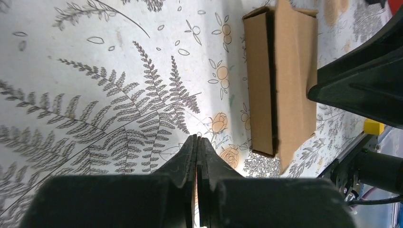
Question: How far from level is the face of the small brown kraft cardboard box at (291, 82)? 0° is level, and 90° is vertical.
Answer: 8°

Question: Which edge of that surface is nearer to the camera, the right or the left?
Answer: the left edge

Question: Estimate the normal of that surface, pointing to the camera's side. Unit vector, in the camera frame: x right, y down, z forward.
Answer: [0.67, 0.07, -0.73]

